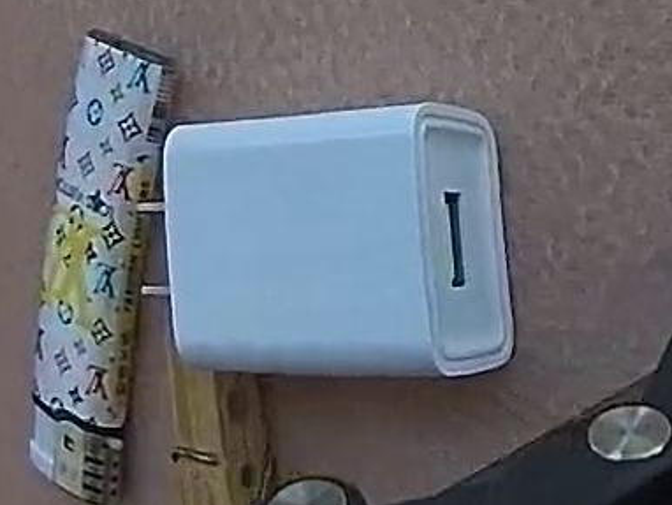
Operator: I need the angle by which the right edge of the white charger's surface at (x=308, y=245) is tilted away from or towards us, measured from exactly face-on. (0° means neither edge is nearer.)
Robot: Towards by 37 deg.
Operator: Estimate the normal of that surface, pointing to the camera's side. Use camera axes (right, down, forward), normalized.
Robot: x=-0.59, y=0.02, z=-0.81
